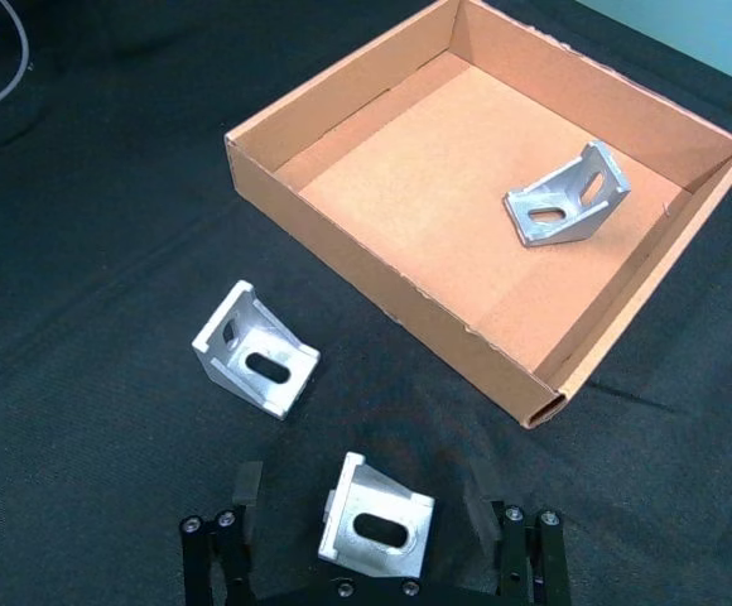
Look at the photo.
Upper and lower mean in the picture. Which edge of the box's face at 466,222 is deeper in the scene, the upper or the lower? Upper.
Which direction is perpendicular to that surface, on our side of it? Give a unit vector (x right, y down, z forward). [0.11, -0.49, -0.86]
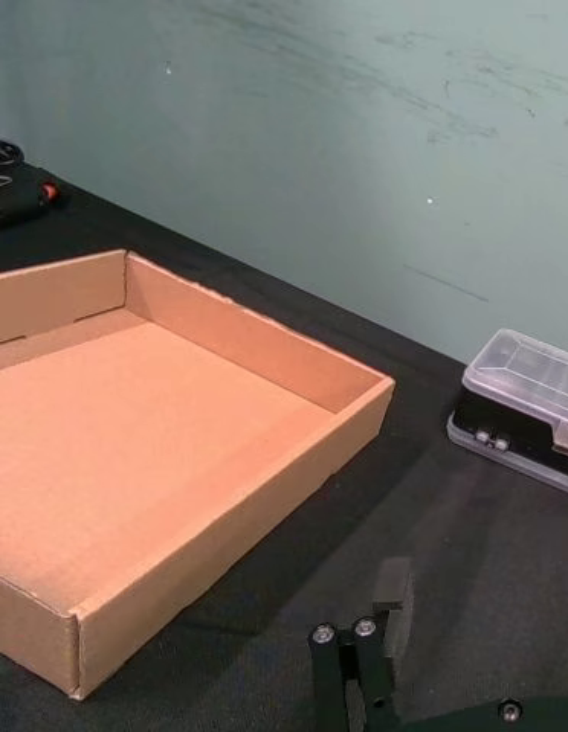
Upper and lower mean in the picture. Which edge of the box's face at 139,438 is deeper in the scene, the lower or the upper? Upper.
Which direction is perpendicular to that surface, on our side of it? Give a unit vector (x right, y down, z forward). [0.15, -0.84, -0.51]
